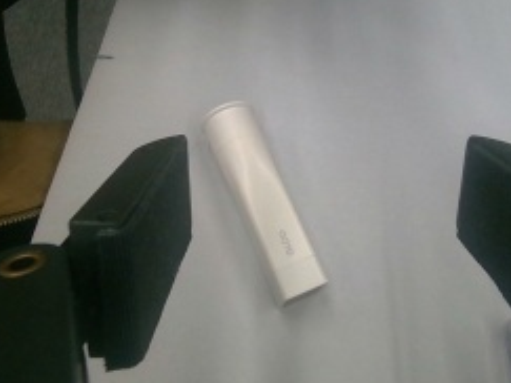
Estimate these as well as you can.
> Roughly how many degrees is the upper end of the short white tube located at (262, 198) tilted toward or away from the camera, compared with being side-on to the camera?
Away by 18 degrees.
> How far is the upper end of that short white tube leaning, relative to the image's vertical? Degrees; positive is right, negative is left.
-25
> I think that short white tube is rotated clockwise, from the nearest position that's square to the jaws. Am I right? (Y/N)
N
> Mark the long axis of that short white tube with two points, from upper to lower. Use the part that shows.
(219, 106) and (307, 293)
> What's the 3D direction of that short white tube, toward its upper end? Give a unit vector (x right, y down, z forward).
(-0.40, -0.86, 0.32)
